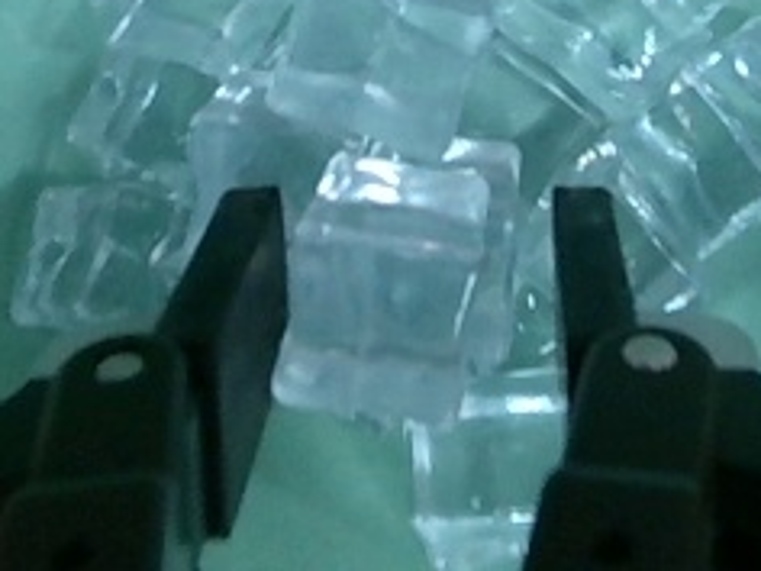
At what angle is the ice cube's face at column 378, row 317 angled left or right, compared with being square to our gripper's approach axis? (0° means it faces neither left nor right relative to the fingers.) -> left by 2 deg
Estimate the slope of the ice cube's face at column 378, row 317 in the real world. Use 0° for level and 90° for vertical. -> 11 deg
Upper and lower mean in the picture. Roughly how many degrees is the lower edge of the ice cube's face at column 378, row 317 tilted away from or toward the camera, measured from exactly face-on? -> away from the camera by 19 deg
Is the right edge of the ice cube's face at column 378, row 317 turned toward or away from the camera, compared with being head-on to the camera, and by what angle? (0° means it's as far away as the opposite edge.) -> toward the camera by 7 deg
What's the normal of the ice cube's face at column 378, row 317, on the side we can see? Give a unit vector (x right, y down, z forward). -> x=-0.12, y=0.31, z=-0.94
